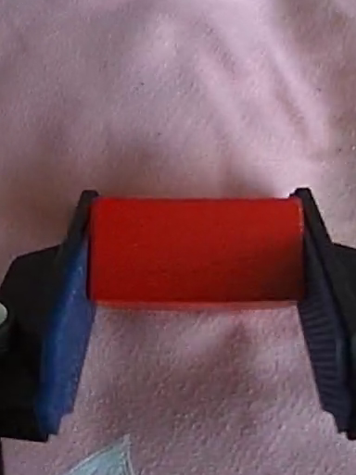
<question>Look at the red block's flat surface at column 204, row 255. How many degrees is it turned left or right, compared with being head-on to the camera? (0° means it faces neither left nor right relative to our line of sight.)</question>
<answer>0°</answer>
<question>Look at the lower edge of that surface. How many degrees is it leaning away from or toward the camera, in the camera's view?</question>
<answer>5° toward</answer>
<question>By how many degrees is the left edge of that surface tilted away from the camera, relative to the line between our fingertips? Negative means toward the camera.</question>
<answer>1</answer>
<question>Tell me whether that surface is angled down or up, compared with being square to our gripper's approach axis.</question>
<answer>up</answer>
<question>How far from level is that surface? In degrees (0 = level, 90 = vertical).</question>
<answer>11°</answer>
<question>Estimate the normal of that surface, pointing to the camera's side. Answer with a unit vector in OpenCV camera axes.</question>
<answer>[-0.05, -0.12, -0.99]</answer>
